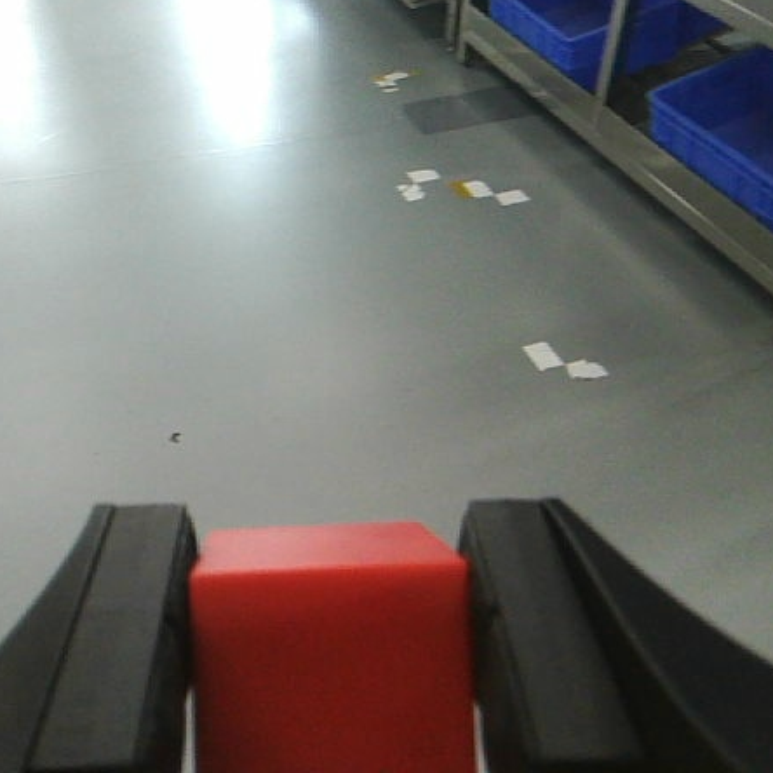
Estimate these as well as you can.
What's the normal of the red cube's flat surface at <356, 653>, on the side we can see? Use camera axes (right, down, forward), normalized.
(0.13, 0.15, -0.98)
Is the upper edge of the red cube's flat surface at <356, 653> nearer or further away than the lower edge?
nearer
